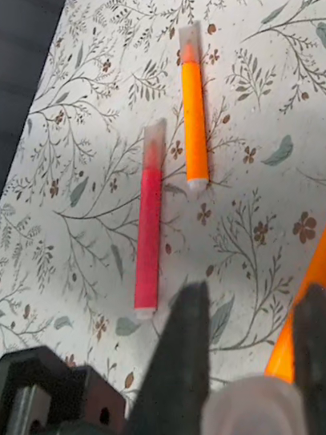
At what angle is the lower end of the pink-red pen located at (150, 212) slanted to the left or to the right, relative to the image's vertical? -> to the left by 3°
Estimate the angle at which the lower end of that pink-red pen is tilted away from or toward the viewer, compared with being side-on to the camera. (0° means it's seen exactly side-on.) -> toward the viewer by 15°
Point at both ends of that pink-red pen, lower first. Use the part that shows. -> (144, 316) and (155, 118)
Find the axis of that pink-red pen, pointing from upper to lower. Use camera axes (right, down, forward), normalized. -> [-0.02, 0.97, -0.24]
